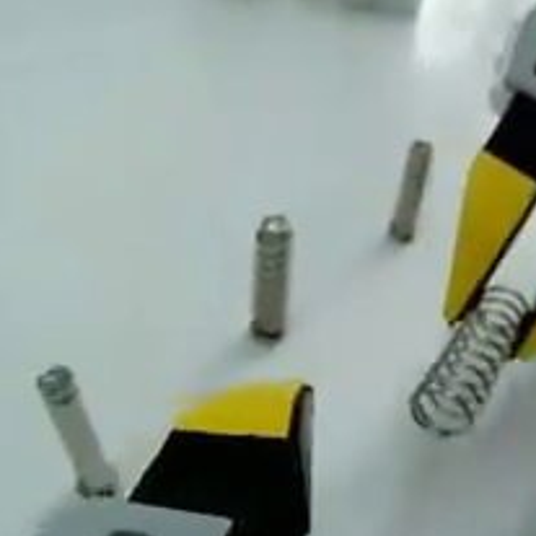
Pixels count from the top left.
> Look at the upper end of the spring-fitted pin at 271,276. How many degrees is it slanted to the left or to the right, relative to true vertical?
1° to the right.
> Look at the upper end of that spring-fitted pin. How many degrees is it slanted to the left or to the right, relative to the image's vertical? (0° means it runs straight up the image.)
4° to the right.
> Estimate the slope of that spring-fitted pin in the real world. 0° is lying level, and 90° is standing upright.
89°.
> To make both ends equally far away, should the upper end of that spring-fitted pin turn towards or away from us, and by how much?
Turn it 41° away from us.
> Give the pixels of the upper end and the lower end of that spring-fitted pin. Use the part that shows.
276,215 and 268,337
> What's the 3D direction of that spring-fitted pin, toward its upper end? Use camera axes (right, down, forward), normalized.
x=0.06, y=-0.76, z=-0.64
